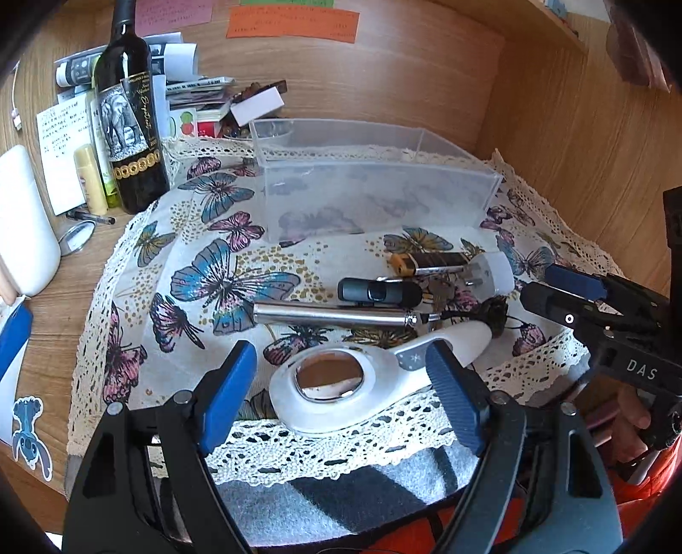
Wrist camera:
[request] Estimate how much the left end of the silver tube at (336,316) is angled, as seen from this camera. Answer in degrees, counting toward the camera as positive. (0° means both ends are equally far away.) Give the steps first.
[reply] Ends: left (253,310); right (419,318)
Axis, right to left (right, down, forward): [-0.99, -0.06, -0.10]
Result: 6
